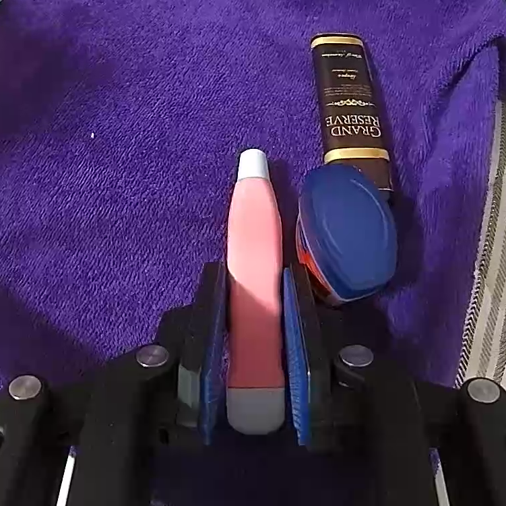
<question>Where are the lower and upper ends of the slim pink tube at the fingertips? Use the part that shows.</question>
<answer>(258, 435) and (251, 149)</answer>
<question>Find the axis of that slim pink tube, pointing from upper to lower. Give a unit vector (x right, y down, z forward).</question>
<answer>[0.02, 0.96, -0.27]</answer>
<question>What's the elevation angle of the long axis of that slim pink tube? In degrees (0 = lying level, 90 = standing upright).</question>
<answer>1 degree</answer>
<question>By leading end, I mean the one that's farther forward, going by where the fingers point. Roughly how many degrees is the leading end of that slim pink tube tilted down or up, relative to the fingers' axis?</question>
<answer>up by 48 degrees</answer>
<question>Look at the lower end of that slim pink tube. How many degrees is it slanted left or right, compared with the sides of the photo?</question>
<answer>right by 1 degree</answer>
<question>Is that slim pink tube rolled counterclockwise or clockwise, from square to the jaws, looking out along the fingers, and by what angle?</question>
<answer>counterclockwise by 2 degrees</answer>
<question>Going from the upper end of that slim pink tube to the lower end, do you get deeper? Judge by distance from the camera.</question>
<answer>no</answer>
